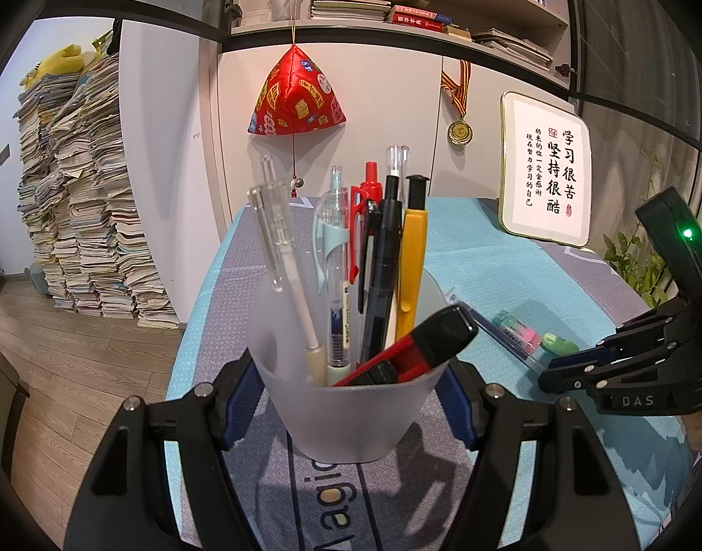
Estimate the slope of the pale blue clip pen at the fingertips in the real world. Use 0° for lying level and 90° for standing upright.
57°

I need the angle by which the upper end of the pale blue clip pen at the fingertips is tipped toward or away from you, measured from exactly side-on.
toward by 6°

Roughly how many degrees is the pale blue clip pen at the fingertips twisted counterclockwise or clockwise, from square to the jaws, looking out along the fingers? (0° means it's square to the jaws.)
CCW by 2°

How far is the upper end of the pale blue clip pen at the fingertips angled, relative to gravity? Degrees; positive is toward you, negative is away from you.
-33

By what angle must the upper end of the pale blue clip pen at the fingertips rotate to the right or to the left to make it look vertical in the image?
turn it right by 2°

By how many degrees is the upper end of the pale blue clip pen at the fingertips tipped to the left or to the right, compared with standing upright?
left by 3°

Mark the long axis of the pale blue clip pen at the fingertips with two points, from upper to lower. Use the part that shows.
(332, 166) and (340, 385)

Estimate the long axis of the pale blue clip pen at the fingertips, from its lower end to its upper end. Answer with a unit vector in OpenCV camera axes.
(-0.03, -1.00, -0.09)

